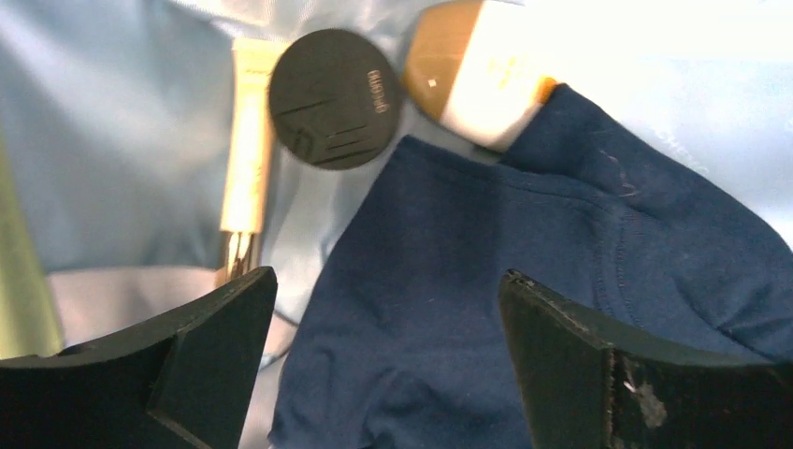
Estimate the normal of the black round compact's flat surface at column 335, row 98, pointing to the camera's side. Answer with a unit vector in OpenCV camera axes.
(-0.09, 0.16, -0.98)
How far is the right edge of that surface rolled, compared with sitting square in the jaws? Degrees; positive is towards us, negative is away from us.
6
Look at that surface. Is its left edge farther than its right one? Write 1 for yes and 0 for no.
1
